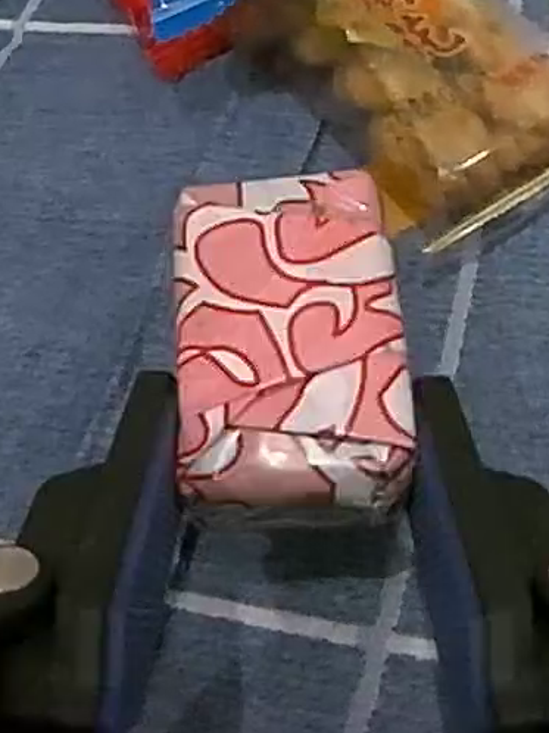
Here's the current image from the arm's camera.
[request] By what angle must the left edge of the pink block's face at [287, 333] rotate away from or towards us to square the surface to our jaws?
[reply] turn it towards us by 4°
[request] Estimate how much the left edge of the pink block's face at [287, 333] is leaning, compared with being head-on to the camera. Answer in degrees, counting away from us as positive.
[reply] 4
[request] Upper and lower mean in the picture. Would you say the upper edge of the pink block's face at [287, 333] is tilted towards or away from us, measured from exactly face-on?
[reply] away
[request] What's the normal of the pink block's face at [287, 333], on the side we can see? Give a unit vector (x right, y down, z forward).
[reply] (-0.07, -0.45, -0.89)
